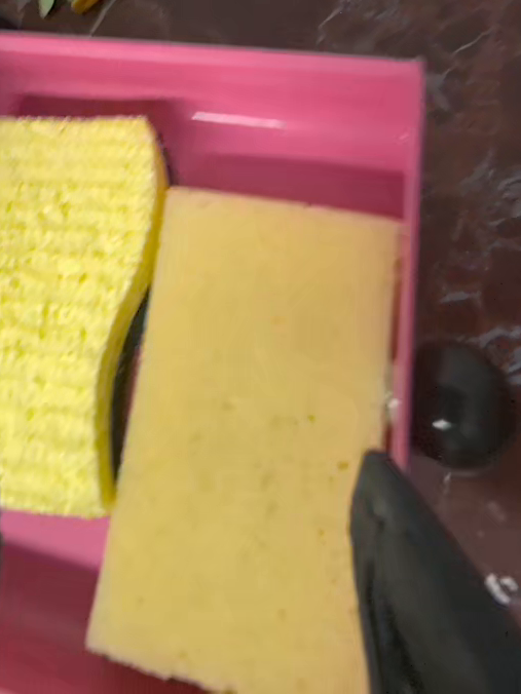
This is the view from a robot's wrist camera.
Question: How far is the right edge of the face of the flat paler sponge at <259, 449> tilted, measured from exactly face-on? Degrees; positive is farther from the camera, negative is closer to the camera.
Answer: -7

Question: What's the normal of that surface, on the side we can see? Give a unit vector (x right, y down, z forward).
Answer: [-0.12, -0.08, -0.99]

